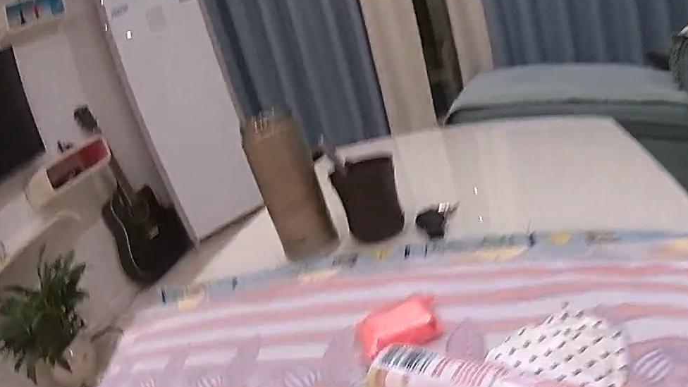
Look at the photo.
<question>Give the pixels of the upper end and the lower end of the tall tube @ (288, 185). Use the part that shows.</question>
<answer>(264, 112) and (314, 258)</answer>
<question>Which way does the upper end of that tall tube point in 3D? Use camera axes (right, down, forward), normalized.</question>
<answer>[-0.28, -0.92, -0.27]</answer>
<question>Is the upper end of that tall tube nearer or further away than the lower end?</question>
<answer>Nearer.</answer>
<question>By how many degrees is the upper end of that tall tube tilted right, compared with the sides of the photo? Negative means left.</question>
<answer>-19</answer>
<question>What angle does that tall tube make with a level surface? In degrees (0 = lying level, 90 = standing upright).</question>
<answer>88°.</answer>
